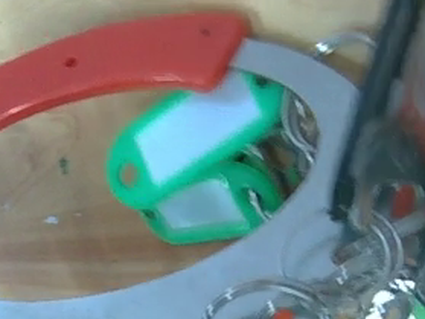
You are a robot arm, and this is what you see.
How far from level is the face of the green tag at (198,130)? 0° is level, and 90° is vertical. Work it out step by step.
Normal (right, down, forward): [-0.43, -0.04, -0.90]
Up: [-0.57, 0.33, -0.75]
Result: 25 degrees.
